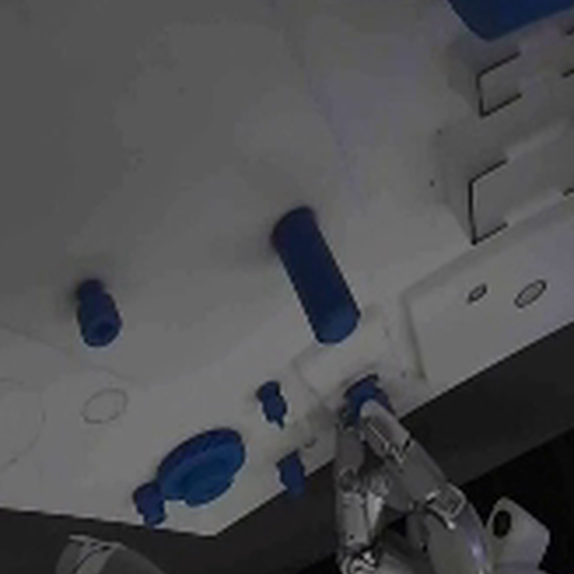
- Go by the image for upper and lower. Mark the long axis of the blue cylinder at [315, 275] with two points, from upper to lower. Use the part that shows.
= [285, 214] and [343, 337]
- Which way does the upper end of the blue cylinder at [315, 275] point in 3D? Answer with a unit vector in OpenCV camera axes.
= [-0.41, -0.76, 0.51]
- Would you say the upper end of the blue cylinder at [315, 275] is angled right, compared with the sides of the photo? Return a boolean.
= false
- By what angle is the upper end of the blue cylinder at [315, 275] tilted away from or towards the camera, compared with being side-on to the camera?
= 31 degrees away from the camera
